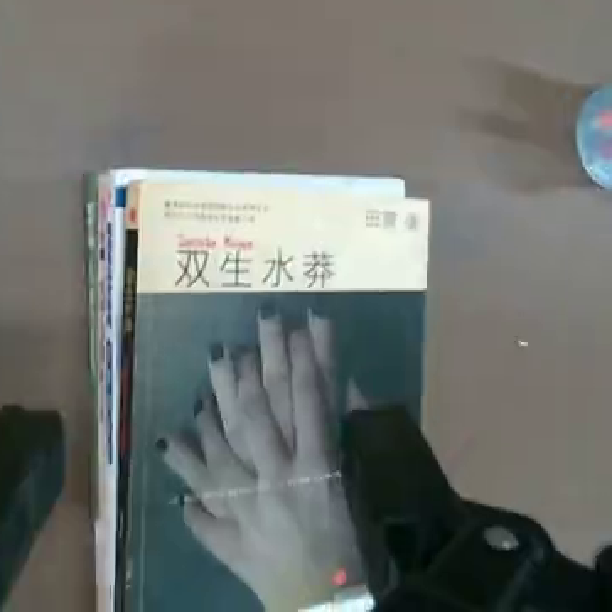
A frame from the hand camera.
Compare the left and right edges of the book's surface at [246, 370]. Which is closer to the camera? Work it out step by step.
Normal (right, down, forward): x=0.49, y=0.07, z=-0.87
Result: left
